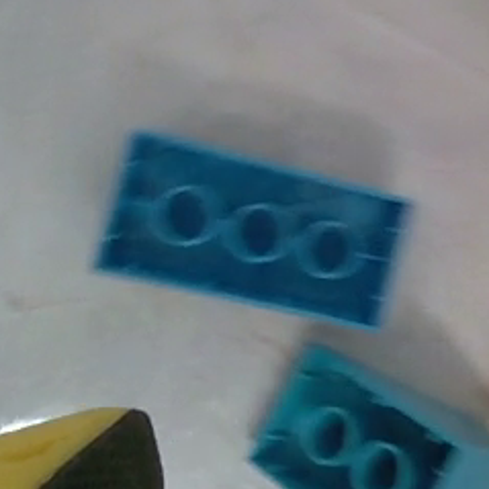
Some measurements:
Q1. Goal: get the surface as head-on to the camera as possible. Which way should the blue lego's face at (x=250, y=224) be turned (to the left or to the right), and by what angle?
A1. turn it 5 degrees left

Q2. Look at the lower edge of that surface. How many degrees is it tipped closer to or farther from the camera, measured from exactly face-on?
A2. 1 degree farther

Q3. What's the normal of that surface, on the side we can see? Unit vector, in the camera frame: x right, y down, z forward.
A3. [0.08, 0.04, -1.00]

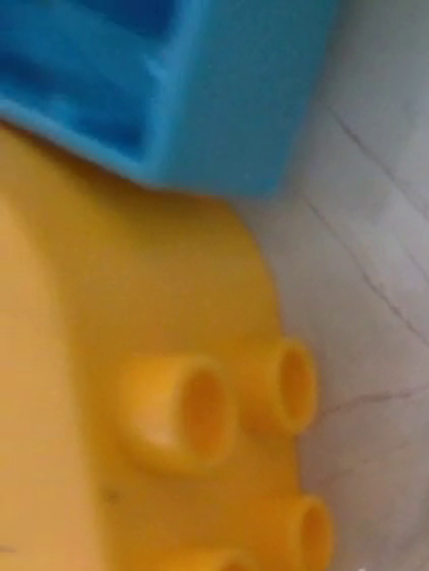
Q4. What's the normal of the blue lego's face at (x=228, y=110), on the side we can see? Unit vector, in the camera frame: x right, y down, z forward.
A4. [0.78, 0.48, -0.41]

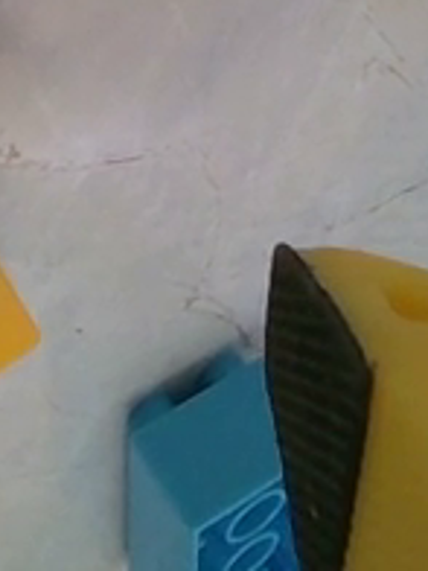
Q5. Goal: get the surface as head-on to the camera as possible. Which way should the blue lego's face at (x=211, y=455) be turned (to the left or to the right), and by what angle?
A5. 0 degrees

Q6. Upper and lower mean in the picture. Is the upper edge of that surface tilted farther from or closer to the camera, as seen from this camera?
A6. farther

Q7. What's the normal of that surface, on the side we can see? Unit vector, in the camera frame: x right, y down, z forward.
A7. [0.00, -0.55, -0.84]

